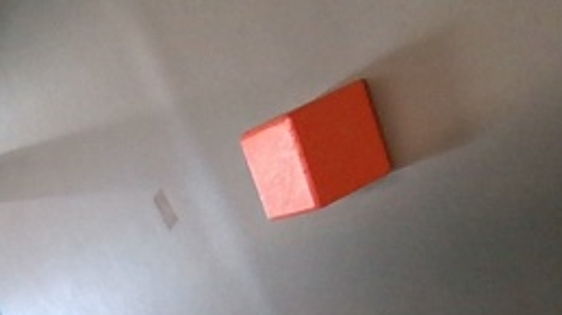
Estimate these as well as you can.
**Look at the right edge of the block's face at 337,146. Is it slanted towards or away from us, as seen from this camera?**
away

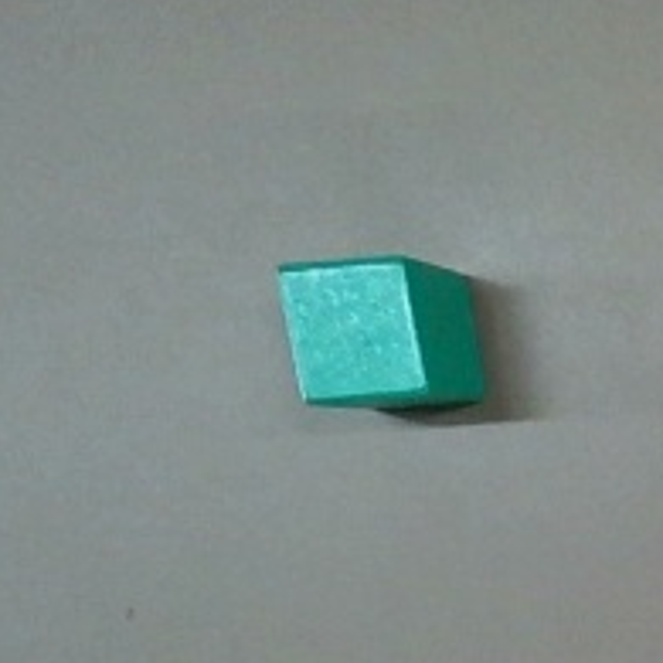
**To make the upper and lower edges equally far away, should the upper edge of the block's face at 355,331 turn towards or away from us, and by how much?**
turn it 5 degrees towards us

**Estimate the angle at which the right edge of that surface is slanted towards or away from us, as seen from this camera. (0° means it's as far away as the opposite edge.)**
27 degrees towards

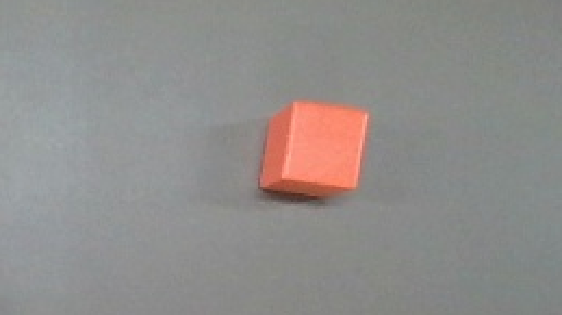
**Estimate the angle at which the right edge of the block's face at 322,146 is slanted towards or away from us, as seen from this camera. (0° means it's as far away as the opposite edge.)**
17 degrees away

